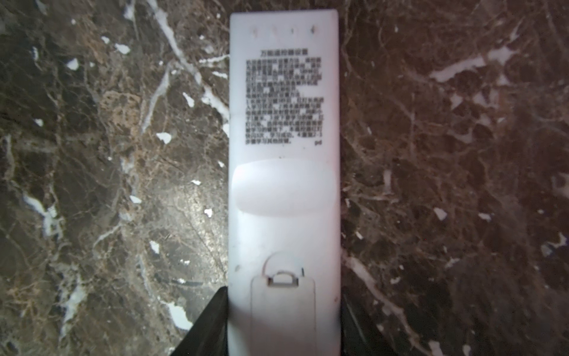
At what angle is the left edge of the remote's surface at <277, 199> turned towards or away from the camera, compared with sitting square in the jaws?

3° away

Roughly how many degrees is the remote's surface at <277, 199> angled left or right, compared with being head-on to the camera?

4° left

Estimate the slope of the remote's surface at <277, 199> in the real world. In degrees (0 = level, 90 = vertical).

2°

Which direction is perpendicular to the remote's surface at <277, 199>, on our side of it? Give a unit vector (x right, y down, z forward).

x=-0.03, y=-0.06, z=-1.00

